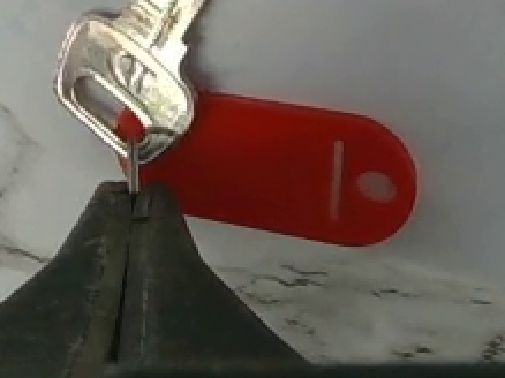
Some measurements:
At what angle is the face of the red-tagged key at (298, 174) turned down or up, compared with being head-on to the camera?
down by 33 deg
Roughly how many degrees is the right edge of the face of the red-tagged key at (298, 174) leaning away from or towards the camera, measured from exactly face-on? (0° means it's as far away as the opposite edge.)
towards by 16 deg
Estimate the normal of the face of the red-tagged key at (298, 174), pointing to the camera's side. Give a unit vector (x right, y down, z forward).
(-0.28, 0.54, -0.79)
